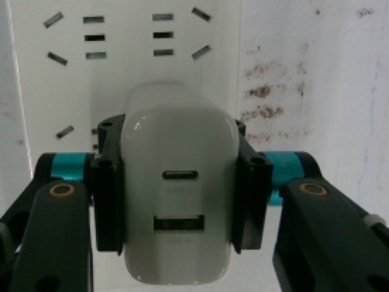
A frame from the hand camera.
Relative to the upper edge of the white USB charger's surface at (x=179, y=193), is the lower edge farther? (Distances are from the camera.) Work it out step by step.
Normal (right, down, forward): (0.18, 0.32, -0.93)
Result: yes

